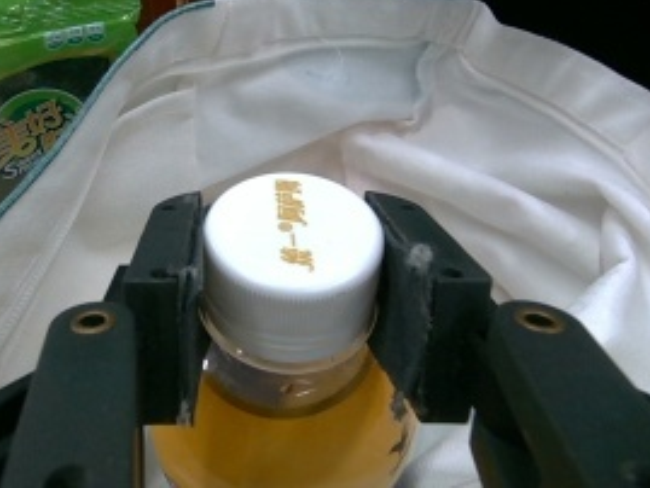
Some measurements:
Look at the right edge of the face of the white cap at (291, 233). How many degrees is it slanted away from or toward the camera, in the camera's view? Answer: Away by 6 degrees
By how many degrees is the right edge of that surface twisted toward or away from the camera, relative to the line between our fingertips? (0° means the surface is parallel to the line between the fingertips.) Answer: Away by 1 degree
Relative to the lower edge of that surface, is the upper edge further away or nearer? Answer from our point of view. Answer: Further away
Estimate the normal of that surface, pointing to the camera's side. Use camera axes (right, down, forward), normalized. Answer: [0.12, -0.72, -0.68]
